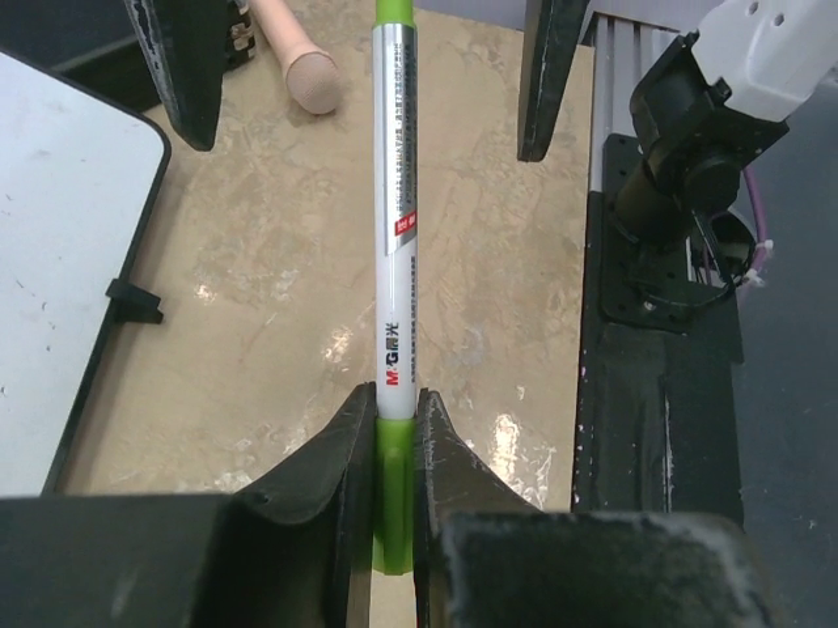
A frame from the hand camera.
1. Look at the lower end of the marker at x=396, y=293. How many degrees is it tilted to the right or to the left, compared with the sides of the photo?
0 deg
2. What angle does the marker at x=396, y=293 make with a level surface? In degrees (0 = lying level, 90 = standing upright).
31 deg
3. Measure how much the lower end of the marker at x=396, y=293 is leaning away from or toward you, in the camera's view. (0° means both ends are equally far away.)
1 deg away
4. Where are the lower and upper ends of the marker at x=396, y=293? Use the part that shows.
x=396, y=573 and x=397, y=0
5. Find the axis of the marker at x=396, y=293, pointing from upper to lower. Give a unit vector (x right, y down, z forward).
[0.00, 1.00, 0.06]
